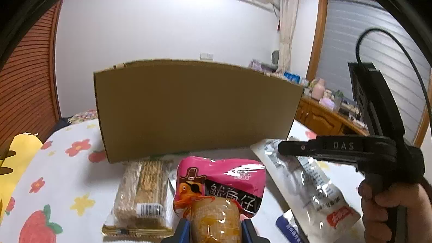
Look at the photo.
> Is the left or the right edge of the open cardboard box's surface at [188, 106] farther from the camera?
Right
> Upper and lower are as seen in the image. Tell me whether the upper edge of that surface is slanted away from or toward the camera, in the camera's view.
Toward
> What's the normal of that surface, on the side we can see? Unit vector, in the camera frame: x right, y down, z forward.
x=0.36, y=0.42, z=-0.83
